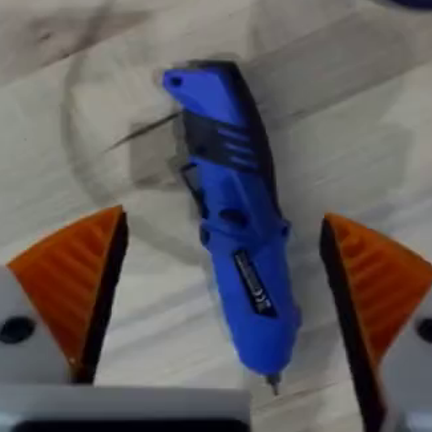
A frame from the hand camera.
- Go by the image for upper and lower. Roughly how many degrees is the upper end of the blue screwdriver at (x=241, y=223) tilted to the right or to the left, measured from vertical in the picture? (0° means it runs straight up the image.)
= left by 12°
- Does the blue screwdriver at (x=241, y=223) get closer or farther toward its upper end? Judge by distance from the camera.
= closer
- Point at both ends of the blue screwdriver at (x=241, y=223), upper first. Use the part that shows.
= (x=206, y=59) and (x=278, y=393)
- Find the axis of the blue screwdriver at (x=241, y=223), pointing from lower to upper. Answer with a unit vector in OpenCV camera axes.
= x=-0.21, y=-0.95, z=-0.24
